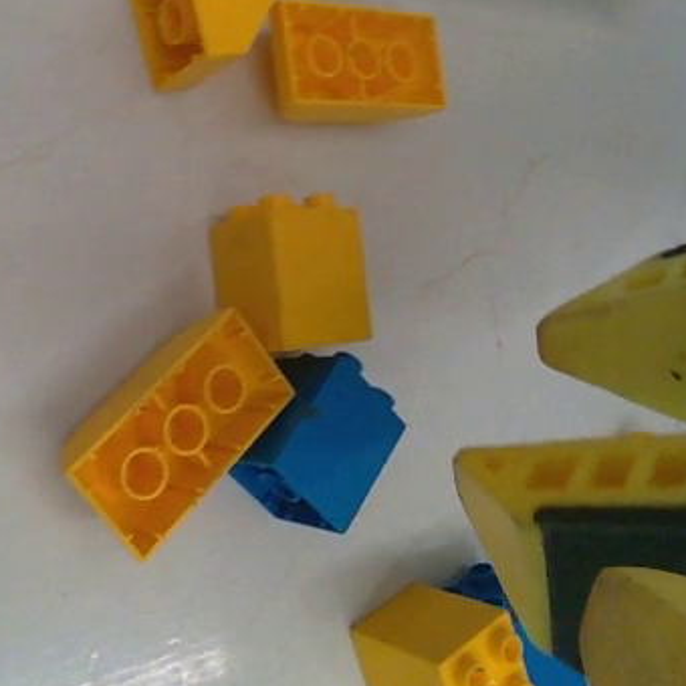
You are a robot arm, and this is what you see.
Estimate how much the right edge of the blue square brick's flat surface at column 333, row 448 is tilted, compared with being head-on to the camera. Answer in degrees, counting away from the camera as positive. 40
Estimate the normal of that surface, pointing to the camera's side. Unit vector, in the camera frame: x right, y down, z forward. [0.65, -0.05, -0.76]
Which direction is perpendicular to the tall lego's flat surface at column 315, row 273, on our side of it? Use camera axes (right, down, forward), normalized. [0.64, -0.05, -0.77]
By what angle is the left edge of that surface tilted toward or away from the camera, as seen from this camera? 38 deg toward the camera.
